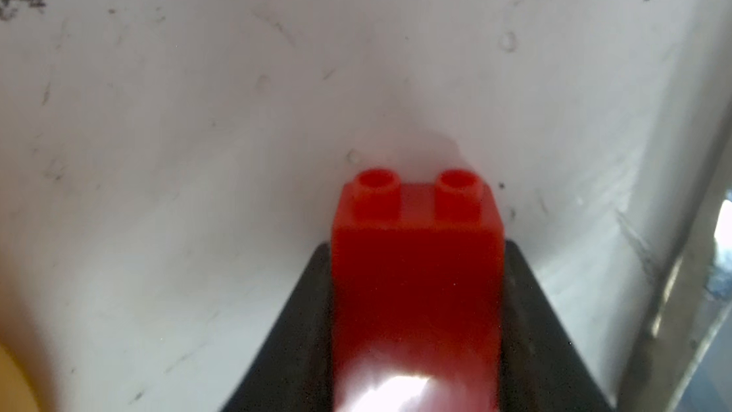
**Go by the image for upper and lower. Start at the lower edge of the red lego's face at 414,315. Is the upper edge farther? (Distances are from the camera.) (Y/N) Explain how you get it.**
Normal (right, down, forward): [-0.06, 0.35, -0.93]
Result: N

